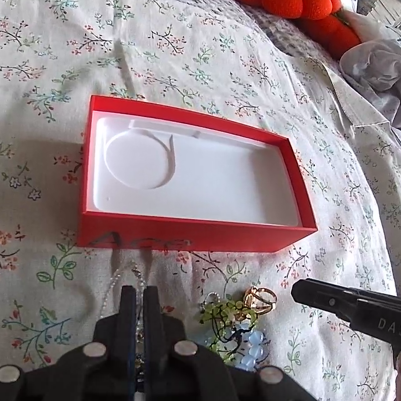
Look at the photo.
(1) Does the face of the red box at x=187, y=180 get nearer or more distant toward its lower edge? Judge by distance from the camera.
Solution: nearer
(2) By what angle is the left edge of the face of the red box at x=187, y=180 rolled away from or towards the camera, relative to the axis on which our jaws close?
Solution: towards the camera by 13°
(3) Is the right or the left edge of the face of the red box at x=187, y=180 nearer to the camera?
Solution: the left edge
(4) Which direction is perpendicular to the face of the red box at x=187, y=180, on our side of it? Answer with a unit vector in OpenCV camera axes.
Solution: x=0.44, y=-0.42, z=-0.80
